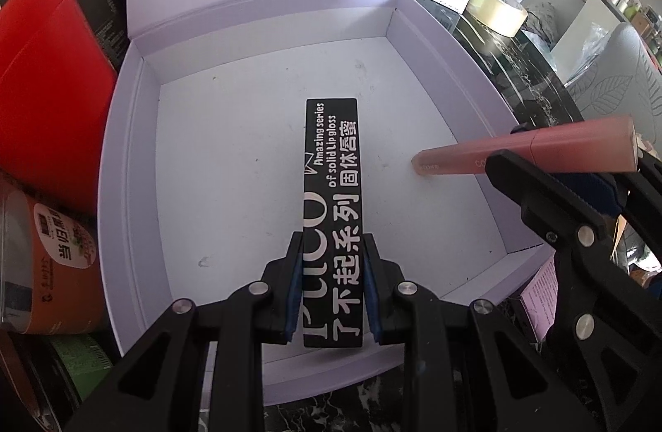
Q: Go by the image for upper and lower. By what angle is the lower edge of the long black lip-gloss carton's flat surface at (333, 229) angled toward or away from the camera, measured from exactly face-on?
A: toward the camera by 5°
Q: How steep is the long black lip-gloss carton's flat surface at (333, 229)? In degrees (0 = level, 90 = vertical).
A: 10°
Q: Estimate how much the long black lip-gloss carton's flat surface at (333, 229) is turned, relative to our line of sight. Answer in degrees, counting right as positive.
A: -1
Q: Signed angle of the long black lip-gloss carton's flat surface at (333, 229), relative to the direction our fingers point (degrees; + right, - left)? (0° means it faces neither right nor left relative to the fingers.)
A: -3
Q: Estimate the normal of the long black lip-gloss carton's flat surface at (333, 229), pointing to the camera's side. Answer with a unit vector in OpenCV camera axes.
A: x=-0.02, y=-0.13, z=-0.99
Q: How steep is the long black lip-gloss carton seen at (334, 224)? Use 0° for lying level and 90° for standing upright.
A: 7°
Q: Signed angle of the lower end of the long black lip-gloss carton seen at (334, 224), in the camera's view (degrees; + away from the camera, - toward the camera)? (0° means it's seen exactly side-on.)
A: -7
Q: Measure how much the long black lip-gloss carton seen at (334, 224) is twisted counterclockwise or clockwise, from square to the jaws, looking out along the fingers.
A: 0°
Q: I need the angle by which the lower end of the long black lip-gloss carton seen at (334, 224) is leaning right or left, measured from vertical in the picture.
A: 0°
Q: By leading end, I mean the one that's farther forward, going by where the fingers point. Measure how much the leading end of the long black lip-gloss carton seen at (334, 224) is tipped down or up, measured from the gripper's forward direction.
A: up by 58°
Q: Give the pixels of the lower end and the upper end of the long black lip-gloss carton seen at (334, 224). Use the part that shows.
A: (334, 349) and (333, 98)
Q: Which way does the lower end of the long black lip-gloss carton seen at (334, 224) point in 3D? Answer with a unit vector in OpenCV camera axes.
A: x=0.00, y=0.99, z=-0.13
